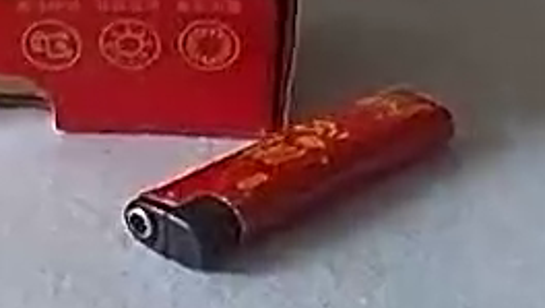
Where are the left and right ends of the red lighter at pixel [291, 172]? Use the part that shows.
[138, 246] and [446, 105]
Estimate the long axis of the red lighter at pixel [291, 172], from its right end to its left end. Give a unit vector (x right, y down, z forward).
(-0.68, 0.33, -0.65)
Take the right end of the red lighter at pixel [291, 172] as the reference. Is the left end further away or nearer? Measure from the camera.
Nearer.
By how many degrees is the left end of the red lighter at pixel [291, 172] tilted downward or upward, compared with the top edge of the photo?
25° down.
